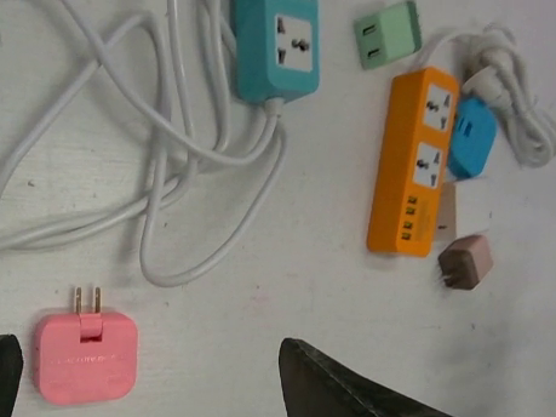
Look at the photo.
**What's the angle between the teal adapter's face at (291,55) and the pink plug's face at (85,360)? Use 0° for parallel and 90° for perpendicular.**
2°

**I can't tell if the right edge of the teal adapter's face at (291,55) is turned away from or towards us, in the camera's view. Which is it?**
Away from us

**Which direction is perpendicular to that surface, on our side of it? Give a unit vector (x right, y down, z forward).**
(0.67, -0.06, -0.74)

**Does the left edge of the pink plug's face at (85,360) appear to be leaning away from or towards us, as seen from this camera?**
Towards us

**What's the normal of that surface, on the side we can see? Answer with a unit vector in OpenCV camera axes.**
(0.64, -0.07, -0.76)

